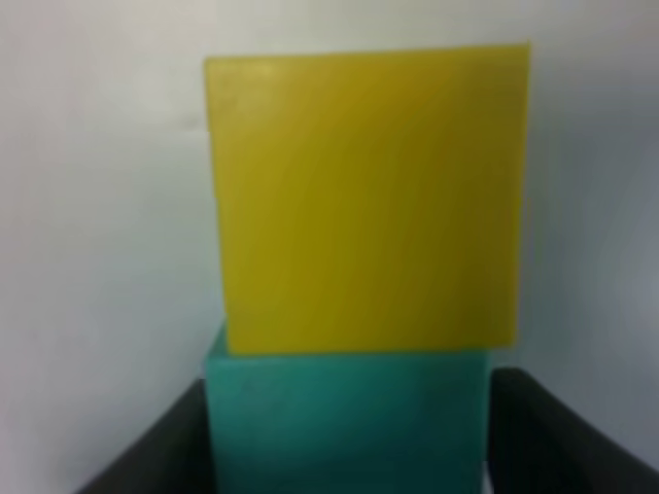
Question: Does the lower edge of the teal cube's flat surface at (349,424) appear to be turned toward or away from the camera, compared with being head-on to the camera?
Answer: away from the camera

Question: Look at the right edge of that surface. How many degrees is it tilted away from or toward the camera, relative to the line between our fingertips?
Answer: 2 deg toward the camera

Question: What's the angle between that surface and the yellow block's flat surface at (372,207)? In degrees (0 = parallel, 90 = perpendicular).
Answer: 2 deg

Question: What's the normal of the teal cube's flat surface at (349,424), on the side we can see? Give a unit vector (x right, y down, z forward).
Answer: x=-0.01, y=0.33, z=-0.95

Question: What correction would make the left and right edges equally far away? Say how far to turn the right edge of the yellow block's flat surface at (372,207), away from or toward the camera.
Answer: turn it 4 deg toward the camera

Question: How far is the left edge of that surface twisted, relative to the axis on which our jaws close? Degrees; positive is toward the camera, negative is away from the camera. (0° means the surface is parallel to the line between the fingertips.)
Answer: -2

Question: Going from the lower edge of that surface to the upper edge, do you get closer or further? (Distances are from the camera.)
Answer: closer

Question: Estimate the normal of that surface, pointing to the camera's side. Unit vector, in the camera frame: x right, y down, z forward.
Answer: x=0.00, y=0.30, z=-0.95

